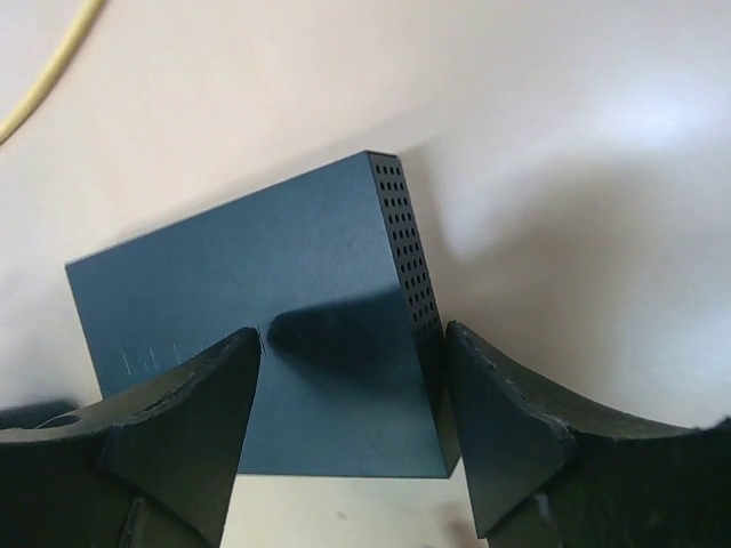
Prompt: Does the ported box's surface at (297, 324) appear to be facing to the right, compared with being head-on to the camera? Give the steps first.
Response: Normal (right, down, forward): x=-0.47, y=0.08, z=-0.88
Result: no

